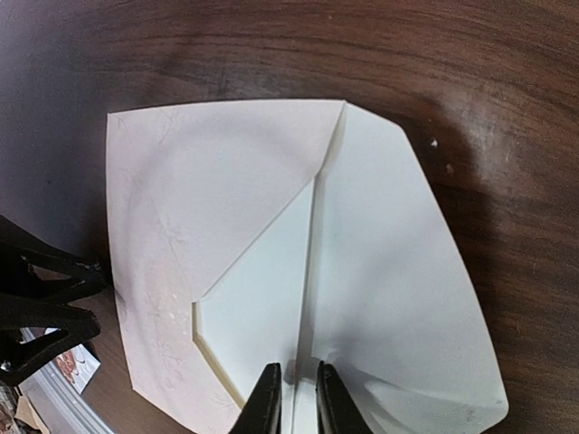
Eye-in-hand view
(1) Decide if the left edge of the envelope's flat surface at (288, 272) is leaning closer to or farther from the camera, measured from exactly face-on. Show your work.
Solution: Normal (right, down, forward): (-0.43, 0.14, -0.89)
Result: Farther from the camera.
